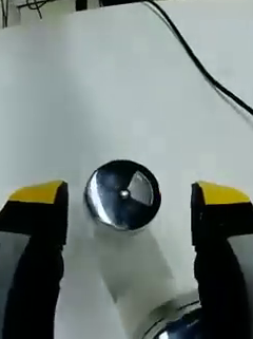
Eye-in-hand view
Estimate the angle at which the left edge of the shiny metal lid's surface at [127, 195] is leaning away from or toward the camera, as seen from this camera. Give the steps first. Normal (right, down, forward): (0.11, -0.31, -0.94)
Result: 6° toward
